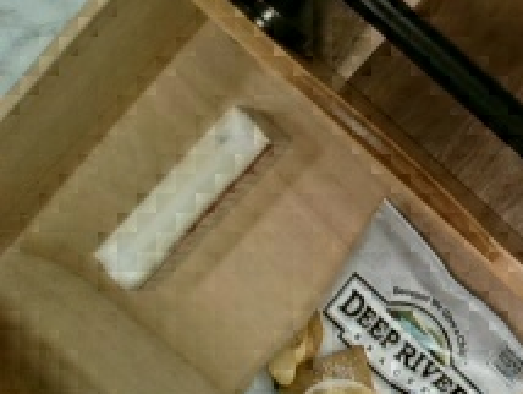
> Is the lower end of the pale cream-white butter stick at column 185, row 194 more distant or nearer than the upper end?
more distant
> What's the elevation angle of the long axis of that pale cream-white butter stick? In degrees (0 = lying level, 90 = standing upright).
2 degrees
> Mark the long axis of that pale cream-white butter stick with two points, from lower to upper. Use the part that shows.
column 111, row 278 and column 254, row 117
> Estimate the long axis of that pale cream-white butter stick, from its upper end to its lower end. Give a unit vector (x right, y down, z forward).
x=-0.61, y=0.73, z=0.29
